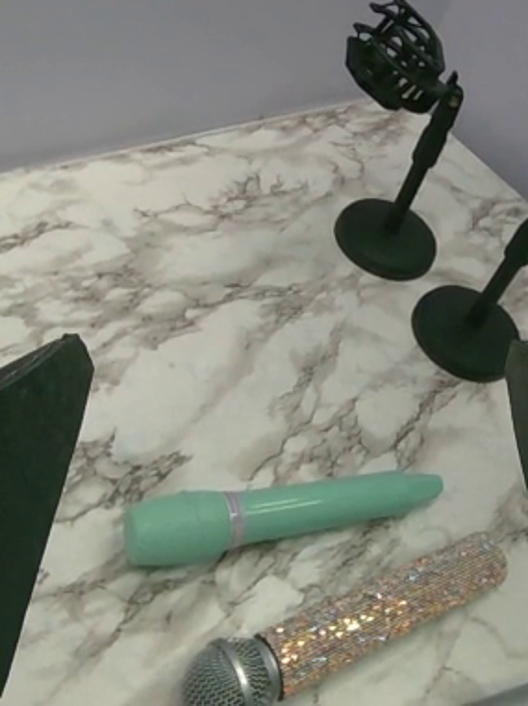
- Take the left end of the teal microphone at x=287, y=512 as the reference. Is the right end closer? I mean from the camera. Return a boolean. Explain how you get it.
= Ends: right x=442, y=484; left x=125, y=540
Axis, left to right (right, down, forward): x=0.91, y=-0.05, z=0.41
Result: false
